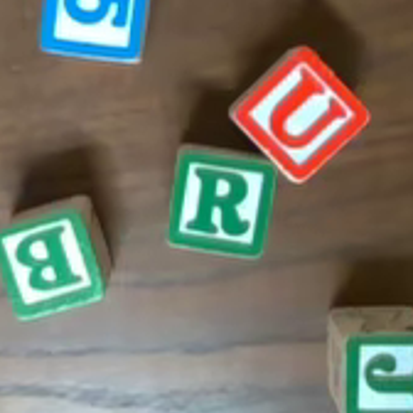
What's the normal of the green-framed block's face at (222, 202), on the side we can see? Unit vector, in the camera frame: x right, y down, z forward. x=0.02, y=0.15, z=-0.99
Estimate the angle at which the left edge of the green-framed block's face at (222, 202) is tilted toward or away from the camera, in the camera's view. 2° toward.
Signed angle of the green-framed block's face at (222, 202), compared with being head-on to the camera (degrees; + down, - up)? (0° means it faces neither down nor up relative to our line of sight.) 8
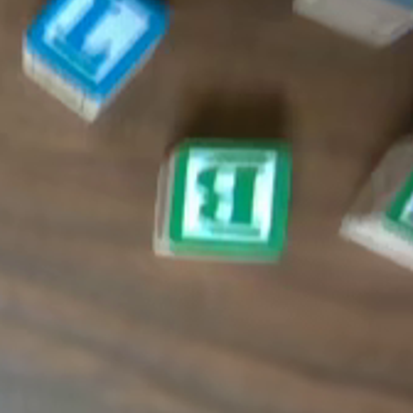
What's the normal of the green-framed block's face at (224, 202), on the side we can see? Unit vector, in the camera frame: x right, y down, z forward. x=0.17, y=-0.08, z=-0.98
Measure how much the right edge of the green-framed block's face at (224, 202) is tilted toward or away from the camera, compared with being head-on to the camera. 11° away.
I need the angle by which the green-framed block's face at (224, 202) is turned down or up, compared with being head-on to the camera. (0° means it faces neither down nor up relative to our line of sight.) 5° up.
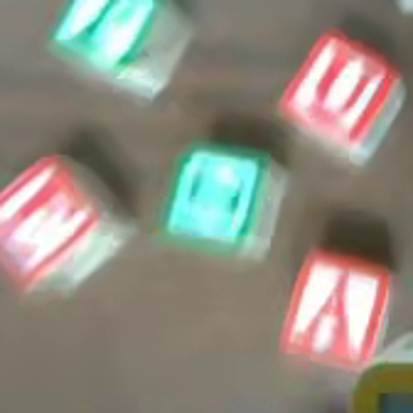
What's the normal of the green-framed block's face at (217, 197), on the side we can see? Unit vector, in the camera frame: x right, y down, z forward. x=-0.31, y=-0.14, z=-0.94
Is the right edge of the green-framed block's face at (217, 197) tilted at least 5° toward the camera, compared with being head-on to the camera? Yes.
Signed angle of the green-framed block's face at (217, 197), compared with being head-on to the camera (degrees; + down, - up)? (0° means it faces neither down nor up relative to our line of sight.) -9
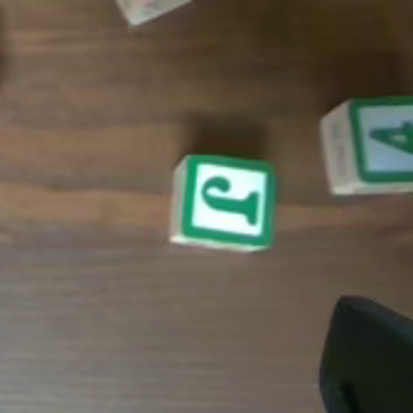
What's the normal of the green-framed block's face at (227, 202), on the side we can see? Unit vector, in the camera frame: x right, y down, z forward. x=0.15, y=-0.09, z=-0.98
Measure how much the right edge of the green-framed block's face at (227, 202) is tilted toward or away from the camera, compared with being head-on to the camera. 10° away.
